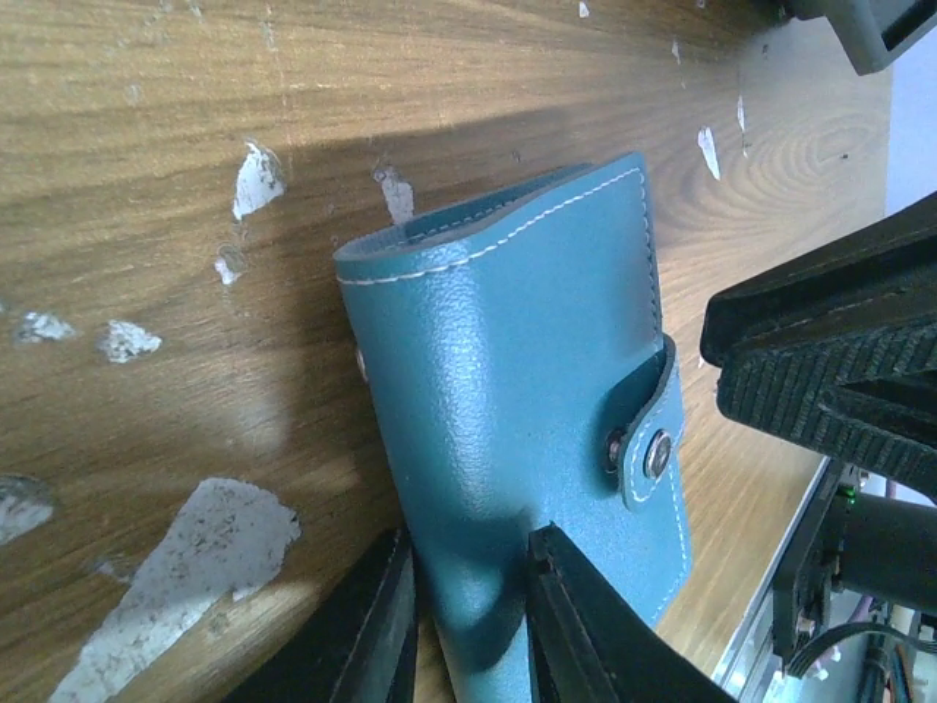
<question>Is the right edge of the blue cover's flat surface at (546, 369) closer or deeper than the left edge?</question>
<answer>Deeper.</answer>
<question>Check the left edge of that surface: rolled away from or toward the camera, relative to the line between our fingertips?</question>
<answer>Toward.</answer>
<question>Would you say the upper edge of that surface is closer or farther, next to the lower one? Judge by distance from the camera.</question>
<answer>Closer.</answer>
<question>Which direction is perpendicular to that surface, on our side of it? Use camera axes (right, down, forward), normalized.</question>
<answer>[0.77, 0.10, -0.63]</answer>
